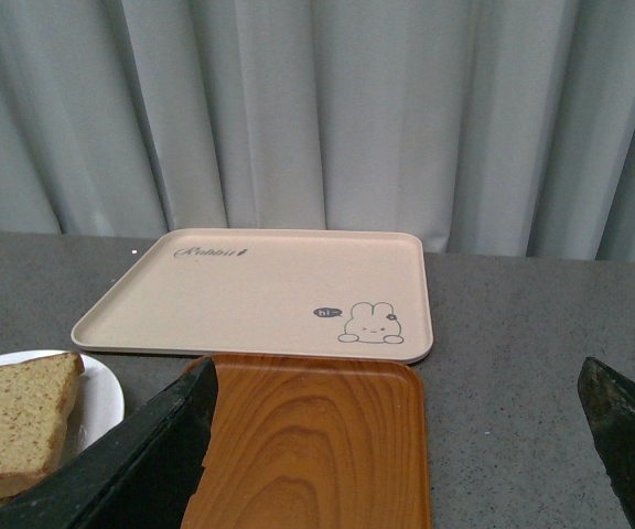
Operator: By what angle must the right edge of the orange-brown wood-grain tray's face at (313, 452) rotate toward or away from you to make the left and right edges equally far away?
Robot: turn it 5 degrees away from me
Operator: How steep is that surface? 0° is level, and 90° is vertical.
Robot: 1 degree
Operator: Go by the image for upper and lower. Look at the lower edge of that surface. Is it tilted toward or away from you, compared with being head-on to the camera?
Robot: toward me
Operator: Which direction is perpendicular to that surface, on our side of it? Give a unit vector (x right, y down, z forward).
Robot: [-0.05, -0.86, -0.51]
